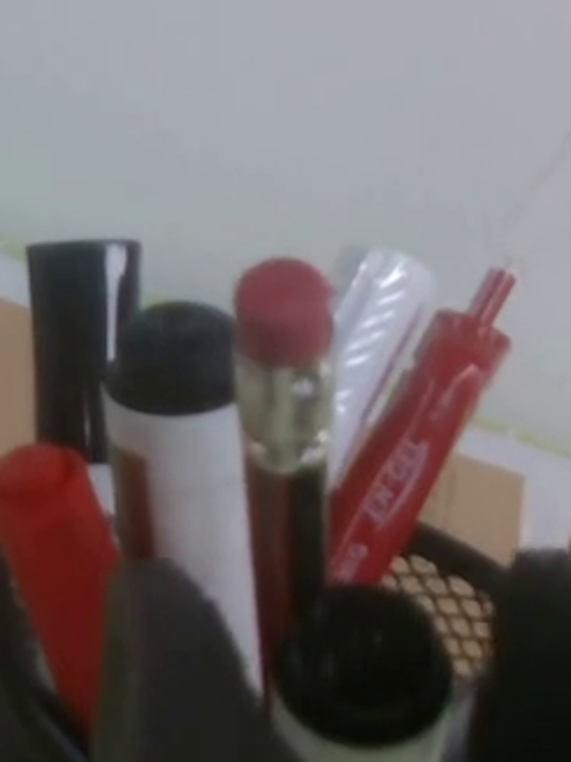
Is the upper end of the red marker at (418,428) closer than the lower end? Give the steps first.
Ends: upper (499,269); lower (339,581)
Axis, lower to upper (right, down, forward): (0.43, -0.88, 0.21)
Result: no
